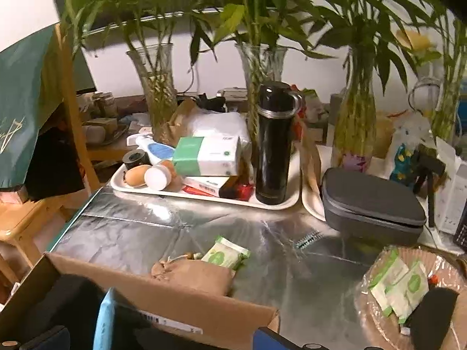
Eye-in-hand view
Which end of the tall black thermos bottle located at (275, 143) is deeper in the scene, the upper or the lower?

the lower end

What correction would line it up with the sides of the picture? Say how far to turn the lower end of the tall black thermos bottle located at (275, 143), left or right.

turn it 4 degrees right

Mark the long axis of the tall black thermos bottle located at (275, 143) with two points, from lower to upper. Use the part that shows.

(269, 204) and (277, 81)

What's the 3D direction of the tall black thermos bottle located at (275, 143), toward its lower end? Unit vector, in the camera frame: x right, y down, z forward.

(-0.01, 0.82, 0.58)

